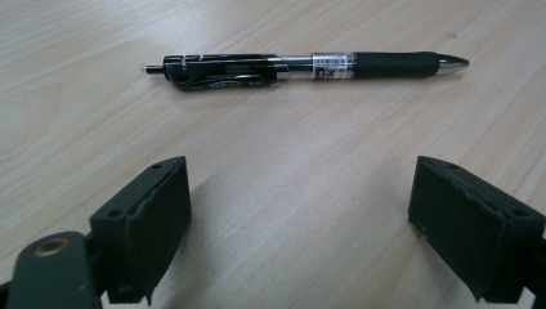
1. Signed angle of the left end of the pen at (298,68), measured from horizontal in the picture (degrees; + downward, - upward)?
2
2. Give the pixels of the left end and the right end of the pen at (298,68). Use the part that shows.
(143,74) and (469,63)
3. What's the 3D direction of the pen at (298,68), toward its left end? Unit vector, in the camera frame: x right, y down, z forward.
[-1.00, 0.04, -0.01]
